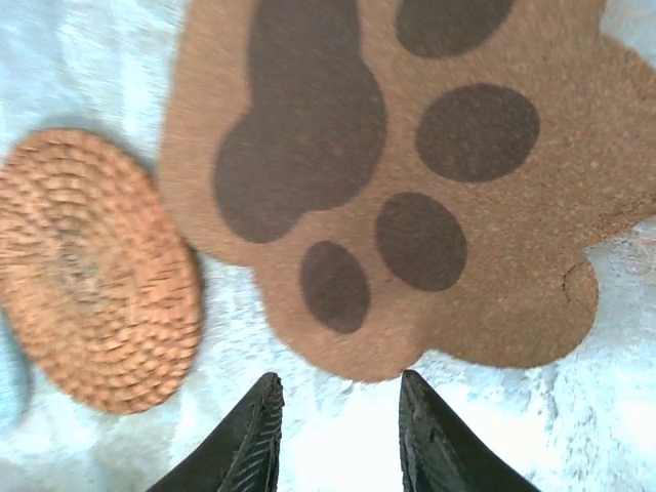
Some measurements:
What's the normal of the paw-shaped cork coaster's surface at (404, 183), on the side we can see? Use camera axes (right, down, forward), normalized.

[-0.39, 0.22, -0.90]

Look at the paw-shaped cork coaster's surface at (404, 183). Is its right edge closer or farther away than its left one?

closer

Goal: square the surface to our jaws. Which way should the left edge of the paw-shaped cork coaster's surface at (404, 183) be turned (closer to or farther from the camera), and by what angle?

turn it closer to the camera by 21°

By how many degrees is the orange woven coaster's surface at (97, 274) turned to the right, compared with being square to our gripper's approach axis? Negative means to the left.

-22

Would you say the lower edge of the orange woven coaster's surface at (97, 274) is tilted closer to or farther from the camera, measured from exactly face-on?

farther from the camera

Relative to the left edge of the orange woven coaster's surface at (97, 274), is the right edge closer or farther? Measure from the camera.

closer

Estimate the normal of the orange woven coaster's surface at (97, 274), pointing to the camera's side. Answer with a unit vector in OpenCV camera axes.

[-0.38, 0.22, -0.90]

